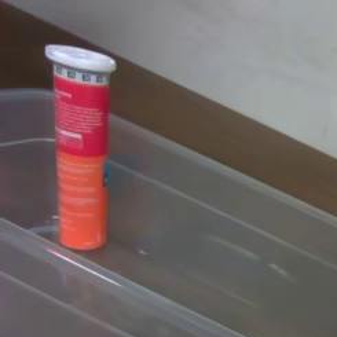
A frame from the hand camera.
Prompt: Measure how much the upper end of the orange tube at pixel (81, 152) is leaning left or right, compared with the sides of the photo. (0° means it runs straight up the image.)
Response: 0°

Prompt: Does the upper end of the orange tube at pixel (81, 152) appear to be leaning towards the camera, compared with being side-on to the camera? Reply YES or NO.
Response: YES

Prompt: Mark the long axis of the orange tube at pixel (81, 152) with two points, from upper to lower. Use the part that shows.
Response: (82, 49) and (80, 249)

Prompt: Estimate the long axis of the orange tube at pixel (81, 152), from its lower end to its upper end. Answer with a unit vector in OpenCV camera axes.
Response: x=0.12, y=-0.89, z=-0.45

